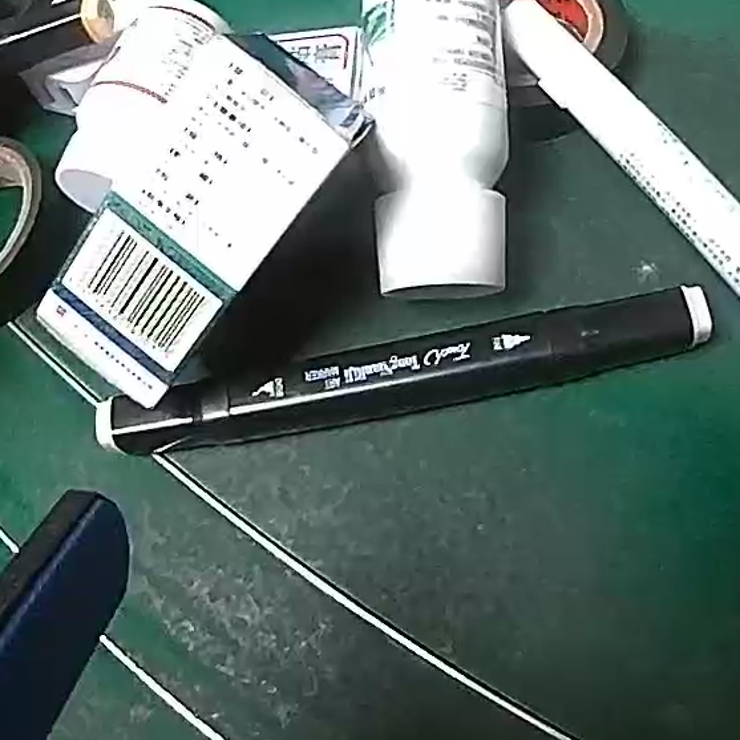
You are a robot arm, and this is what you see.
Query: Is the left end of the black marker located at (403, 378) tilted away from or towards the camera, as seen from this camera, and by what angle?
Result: 5 degrees away from the camera
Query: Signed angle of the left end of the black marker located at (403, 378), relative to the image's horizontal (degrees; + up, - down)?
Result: -12
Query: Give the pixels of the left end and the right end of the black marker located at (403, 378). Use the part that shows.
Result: (97, 438) and (708, 307)
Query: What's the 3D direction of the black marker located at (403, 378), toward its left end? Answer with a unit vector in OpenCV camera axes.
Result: [-0.97, 0.21, 0.12]
